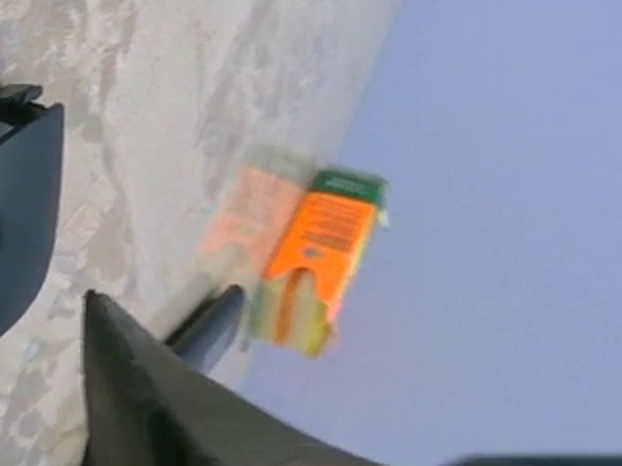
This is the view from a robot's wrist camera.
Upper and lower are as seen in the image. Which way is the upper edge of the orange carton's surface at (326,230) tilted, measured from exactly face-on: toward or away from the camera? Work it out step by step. Normal (right, down, forward): (0.16, -0.63, -0.76)
Result: away
